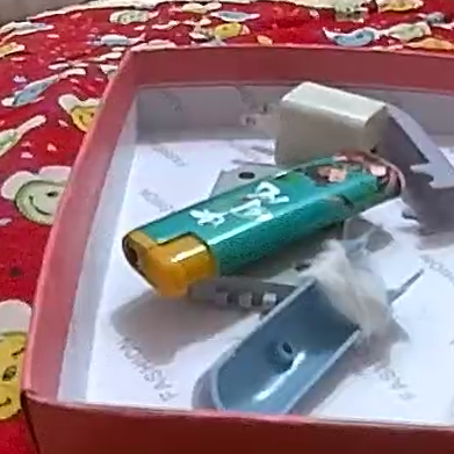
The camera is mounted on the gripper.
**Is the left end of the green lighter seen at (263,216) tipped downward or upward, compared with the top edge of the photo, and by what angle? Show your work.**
Ends: left (133,275); right (396,164)
Result: 23° down

